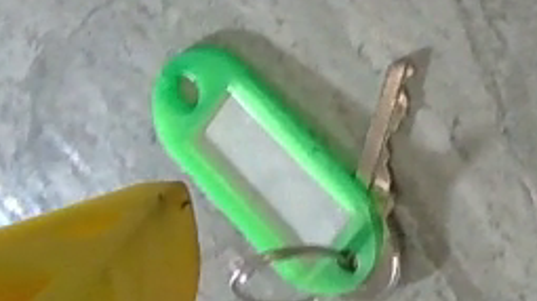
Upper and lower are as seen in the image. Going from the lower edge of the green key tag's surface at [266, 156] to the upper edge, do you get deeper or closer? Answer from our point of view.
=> closer
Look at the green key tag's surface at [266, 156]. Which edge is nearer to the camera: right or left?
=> the right edge
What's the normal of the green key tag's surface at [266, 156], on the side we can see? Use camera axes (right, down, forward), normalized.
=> (-0.57, 0.43, -0.70)
